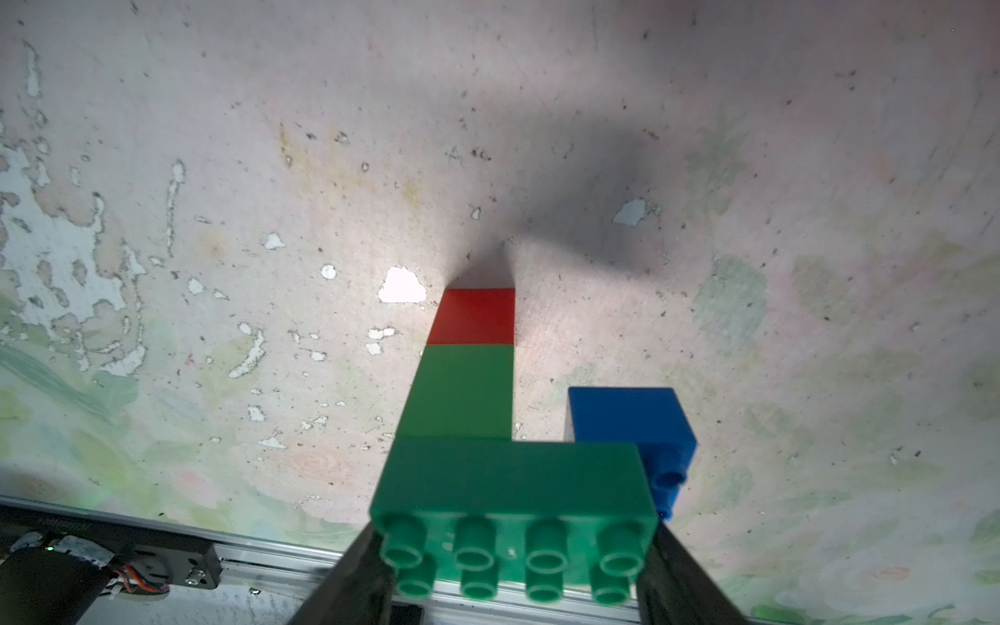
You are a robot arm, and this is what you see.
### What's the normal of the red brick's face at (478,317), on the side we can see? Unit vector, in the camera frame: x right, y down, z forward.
(0.00, -0.86, -0.51)

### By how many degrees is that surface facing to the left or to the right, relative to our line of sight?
3° to the left

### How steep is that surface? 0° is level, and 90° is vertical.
88°

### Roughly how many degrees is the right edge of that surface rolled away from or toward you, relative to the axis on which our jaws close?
0°

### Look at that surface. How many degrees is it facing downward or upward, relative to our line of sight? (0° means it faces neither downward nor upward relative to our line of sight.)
59° upward

